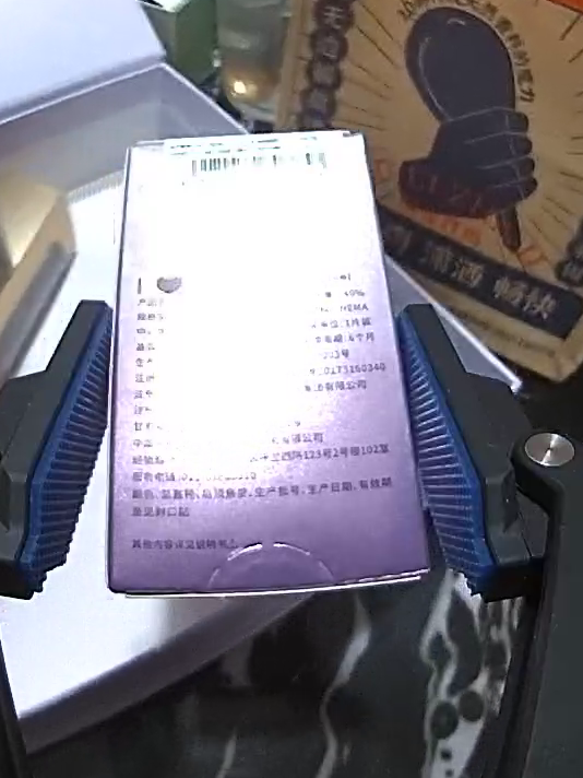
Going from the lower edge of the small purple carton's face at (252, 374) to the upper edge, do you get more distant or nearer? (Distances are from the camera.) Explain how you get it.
Normal (right, down, forward): (0.04, -0.35, -0.94)
Result: More distant
